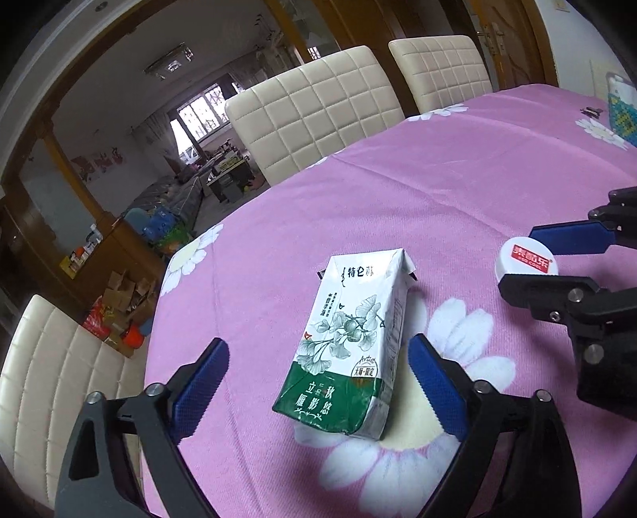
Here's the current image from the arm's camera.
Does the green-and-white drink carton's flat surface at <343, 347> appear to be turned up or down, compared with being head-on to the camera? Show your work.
Normal (right, down, forward): x=-0.45, y=-0.65, z=-0.62
Result: Up
